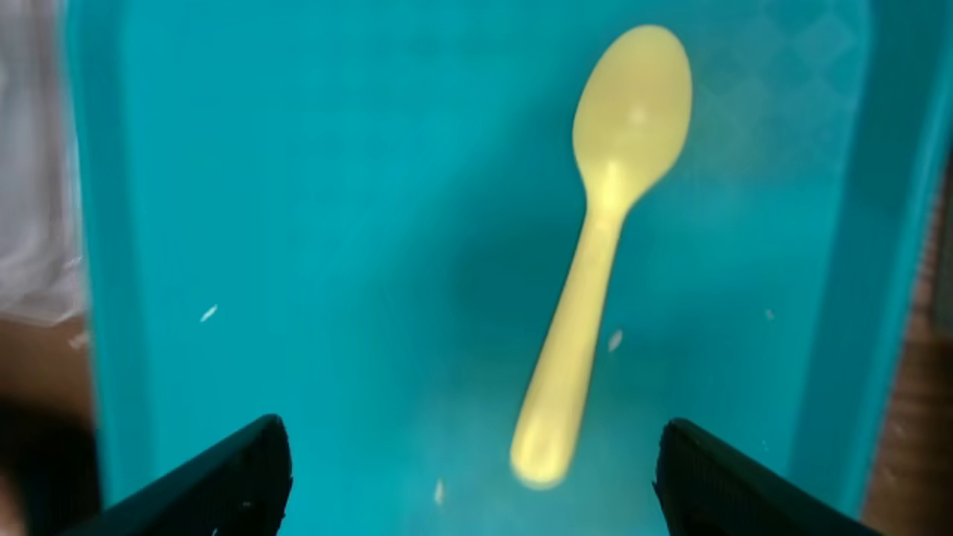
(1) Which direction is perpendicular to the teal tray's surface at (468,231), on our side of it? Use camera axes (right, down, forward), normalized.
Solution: x=-0.25, y=0.18, z=-0.95
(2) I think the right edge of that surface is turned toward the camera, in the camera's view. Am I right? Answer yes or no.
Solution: yes
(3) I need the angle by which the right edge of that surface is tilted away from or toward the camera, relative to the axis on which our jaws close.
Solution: 14 deg toward the camera
